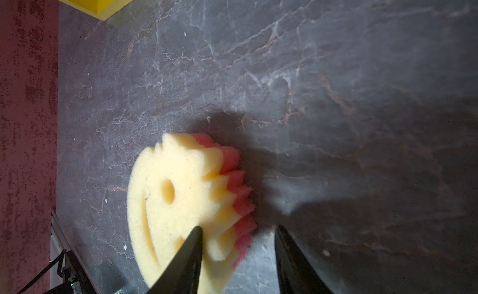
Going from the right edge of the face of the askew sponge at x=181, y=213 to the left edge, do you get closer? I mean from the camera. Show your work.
Normal (right, down, forward): [-0.55, 0.04, -0.84]
Result: No.

